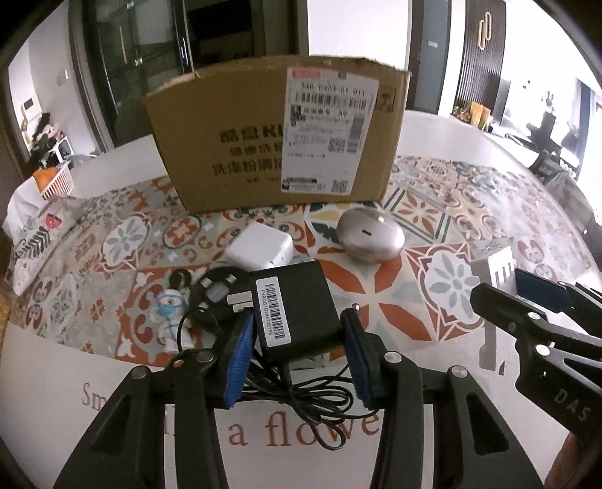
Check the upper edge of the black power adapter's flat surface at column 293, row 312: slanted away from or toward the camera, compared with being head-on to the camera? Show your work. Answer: Normal (right, down, forward): x=-0.02, y=-0.64, z=-0.76
Result: away from the camera
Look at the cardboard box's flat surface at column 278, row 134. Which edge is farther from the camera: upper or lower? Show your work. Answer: Normal (right, down, forward): x=0.06, y=0.77, z=-0.63
Result: the lower edge
